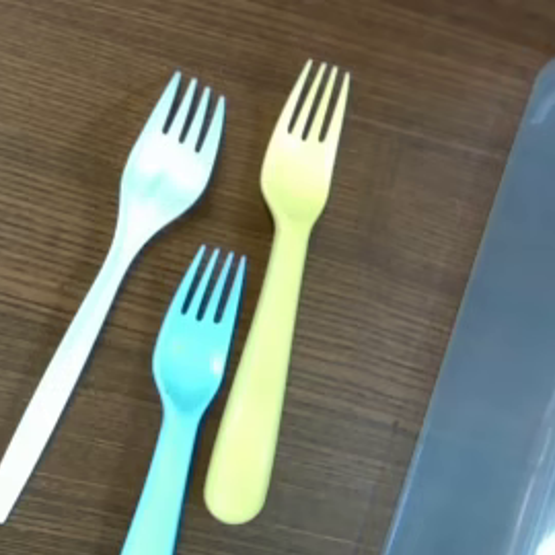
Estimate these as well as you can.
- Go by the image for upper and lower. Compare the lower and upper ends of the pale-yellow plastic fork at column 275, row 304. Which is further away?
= The upper end
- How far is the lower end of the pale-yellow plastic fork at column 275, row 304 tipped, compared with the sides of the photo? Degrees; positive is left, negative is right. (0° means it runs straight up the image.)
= 11
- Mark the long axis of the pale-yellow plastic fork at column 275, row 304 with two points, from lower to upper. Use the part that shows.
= column 233, row 524 and column 320, row 63
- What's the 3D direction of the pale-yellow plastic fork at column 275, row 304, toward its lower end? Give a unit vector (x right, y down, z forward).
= x=-0.15, y=0.96, z=-0.24
